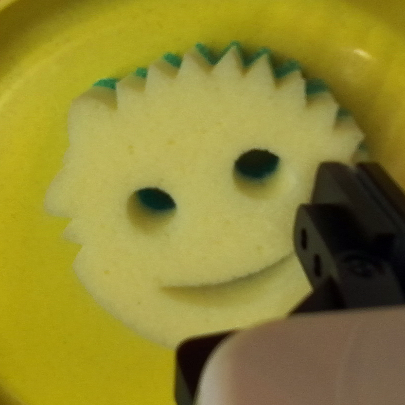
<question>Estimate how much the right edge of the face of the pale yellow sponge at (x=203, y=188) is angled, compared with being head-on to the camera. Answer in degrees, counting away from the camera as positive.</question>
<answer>2</answer>
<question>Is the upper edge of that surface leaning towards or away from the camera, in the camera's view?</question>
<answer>Towards</answer>
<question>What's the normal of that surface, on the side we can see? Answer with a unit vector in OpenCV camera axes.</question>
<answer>(0.03, 0.34, -0.94)</answer>
